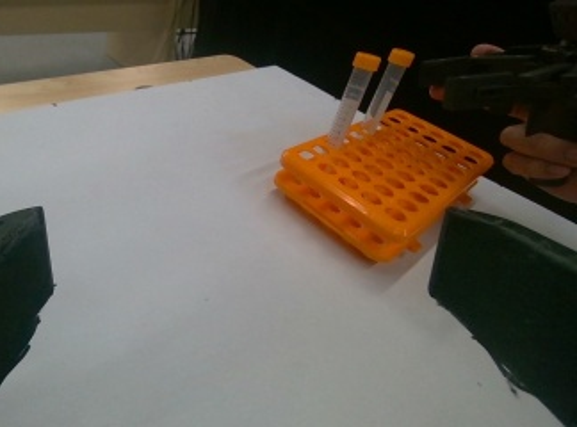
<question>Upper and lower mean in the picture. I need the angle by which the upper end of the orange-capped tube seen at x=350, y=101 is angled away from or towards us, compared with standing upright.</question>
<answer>10 degrees away</answer>
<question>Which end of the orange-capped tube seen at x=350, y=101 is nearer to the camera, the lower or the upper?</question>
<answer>Upper</answer>
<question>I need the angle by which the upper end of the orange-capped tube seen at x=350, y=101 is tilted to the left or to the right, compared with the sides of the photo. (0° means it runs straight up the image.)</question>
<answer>22 degrees right</answer>
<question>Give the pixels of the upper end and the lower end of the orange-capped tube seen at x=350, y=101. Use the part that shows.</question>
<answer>x=370, y=53 and x=332, y=145</answer>
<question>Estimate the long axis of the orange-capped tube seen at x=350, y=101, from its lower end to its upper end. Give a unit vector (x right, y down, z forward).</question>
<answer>(0.32, -0.84, -0.44)</answer>
